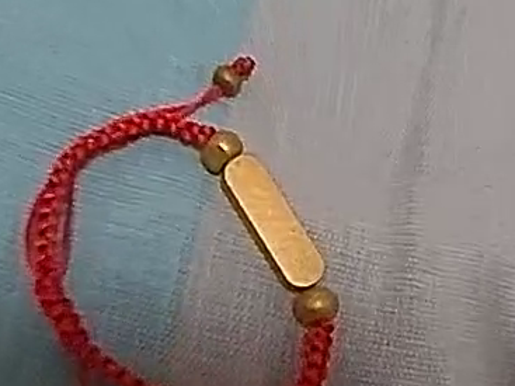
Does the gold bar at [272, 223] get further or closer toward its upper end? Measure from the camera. Further
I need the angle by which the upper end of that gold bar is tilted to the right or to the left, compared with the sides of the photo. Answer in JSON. {"direction": "left", "degrees": 32}
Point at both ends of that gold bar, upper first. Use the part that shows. [232, 159] and [313, 287]
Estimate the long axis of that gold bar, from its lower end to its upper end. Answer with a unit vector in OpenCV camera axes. [-0.51, -0.83, 0.21]
